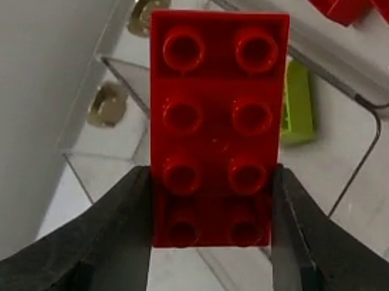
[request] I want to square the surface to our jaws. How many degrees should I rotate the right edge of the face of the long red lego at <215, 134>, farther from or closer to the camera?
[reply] Turn it closer to the camera by 3 degrees
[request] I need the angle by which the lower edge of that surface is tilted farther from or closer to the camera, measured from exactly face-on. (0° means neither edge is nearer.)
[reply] Farther from the camera by 20 degrees
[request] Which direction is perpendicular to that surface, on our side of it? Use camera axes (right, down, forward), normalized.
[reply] x=-0.03, y=0.36, z=-0.93
